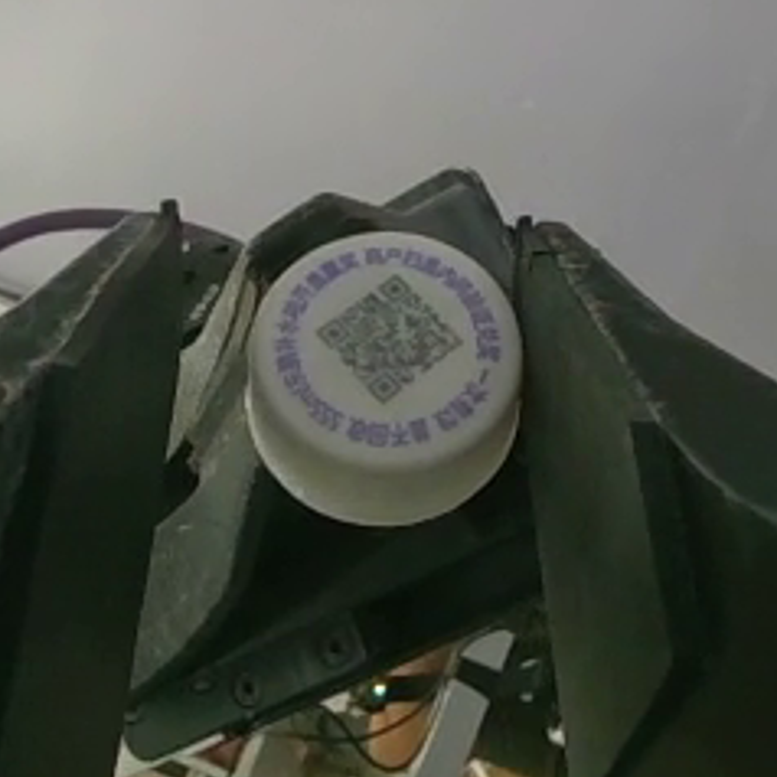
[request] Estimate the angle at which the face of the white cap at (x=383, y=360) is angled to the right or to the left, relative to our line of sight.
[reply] 3 degrees to the left
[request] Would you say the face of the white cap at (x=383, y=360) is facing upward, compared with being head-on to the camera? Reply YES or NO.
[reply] YES
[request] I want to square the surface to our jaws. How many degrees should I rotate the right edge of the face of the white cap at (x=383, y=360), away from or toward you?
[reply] Turn it 4 degrees away from me
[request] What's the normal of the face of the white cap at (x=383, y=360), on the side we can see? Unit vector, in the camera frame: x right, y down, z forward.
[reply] [-0.05, -0.41, -0.91]
